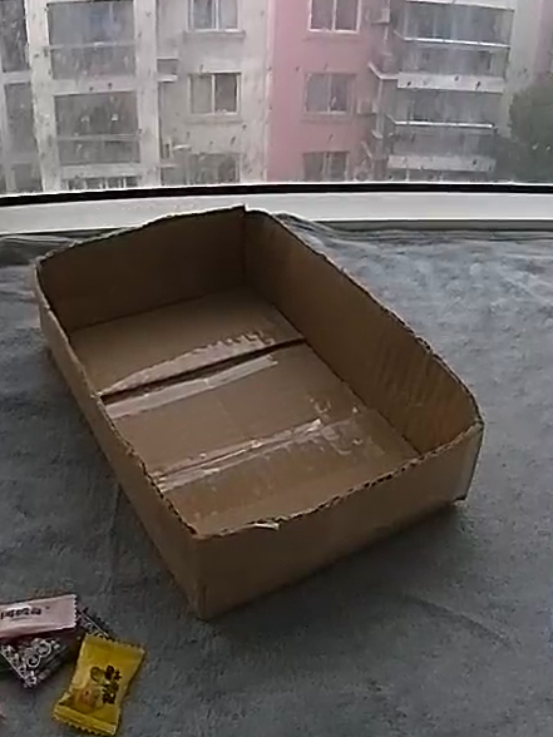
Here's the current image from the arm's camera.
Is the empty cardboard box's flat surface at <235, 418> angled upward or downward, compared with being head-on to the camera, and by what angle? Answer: upward by 47°
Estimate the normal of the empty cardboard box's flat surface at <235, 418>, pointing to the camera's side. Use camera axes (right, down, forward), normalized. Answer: x=0.03, y=-0.78, z=-0.63
